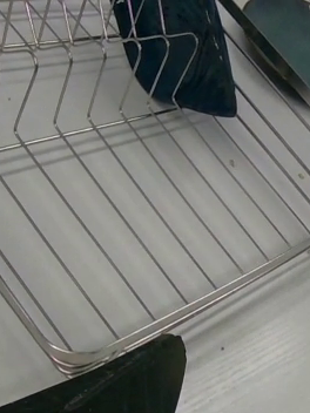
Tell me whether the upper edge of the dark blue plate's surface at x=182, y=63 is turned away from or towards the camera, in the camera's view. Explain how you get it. Normal (right, down, forward): [-0.81, 0.30, -0.51]
Result: towards
